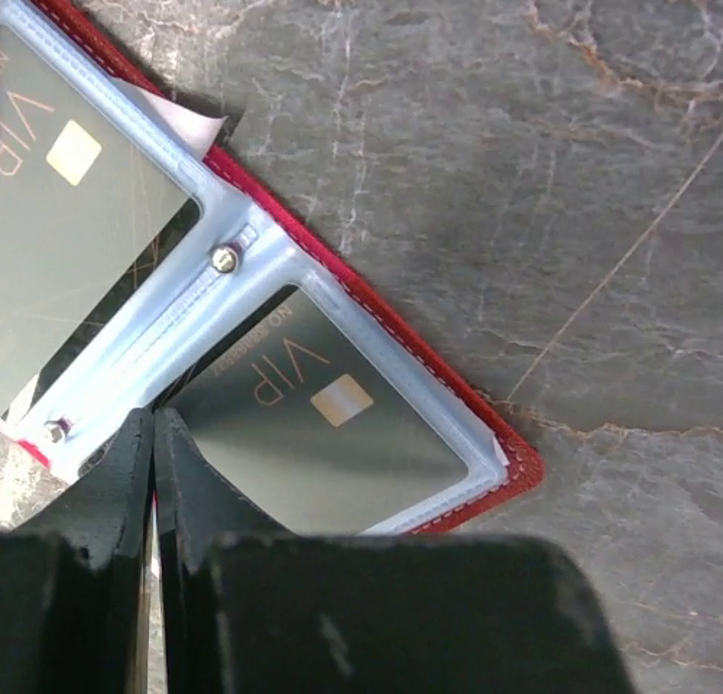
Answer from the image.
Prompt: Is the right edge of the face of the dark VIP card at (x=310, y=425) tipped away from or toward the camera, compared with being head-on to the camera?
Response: toward

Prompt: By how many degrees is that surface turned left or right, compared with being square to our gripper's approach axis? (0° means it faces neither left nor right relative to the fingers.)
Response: left by 23 degrees

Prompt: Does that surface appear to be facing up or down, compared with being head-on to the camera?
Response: down

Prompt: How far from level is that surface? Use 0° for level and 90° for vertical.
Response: 2 degrees

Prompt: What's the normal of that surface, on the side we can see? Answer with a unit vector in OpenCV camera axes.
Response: x=-0.09, y=0.41, z=-0.91

